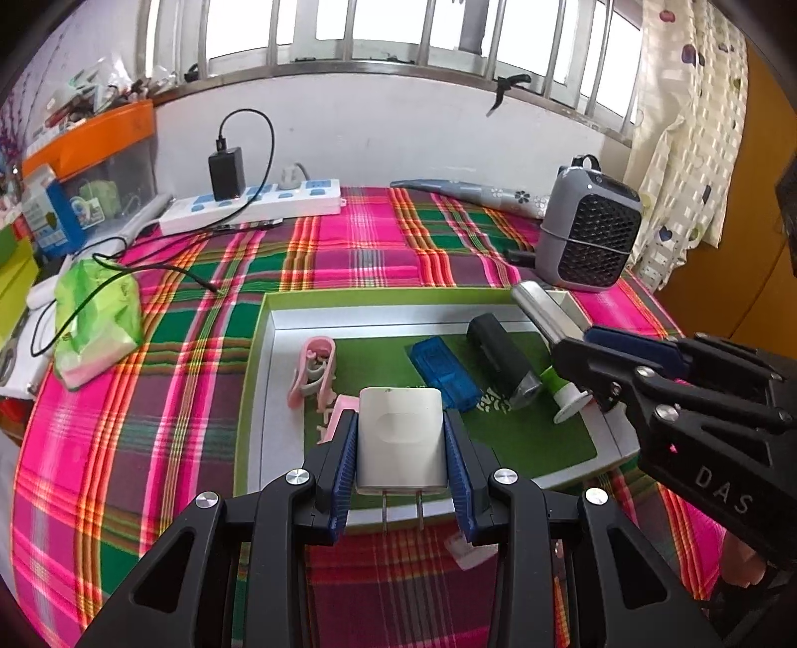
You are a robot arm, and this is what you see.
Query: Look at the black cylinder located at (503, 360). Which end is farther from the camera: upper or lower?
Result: upper
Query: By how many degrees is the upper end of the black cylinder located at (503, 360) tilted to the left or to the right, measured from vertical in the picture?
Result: left by 34°
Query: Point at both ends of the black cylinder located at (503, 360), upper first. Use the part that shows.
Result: (474, 318) and (531, 402)
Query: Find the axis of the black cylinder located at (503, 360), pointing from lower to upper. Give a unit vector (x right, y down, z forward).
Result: [-0.35, -0.69, 0.63]
